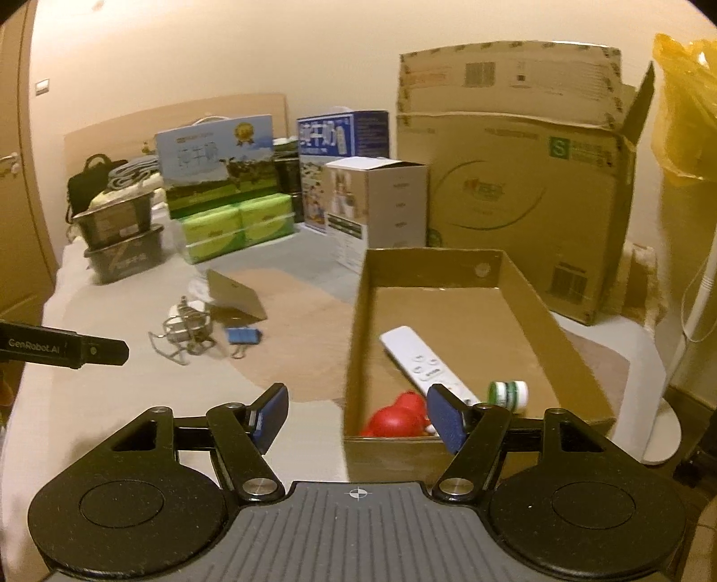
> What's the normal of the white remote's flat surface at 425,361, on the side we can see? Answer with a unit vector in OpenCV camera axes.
[-0.08, -0.81, -0.58]
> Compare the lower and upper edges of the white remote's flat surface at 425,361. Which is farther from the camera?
the upper edge
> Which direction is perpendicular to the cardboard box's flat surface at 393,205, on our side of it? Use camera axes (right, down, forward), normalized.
[0.57, 0.35, -0.74]
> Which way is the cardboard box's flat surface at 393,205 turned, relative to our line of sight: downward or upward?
downward
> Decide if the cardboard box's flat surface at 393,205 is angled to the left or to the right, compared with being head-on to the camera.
to the right
